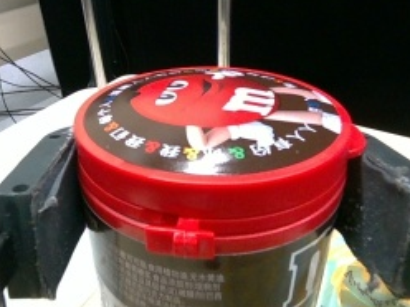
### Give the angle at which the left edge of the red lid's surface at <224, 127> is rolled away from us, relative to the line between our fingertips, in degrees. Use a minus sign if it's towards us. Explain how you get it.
Normal (right, down, forward): (0.02, -0.82, -0.57)
Line between the fingertips: (1.00, 0.00, 0.08)
Result: 1

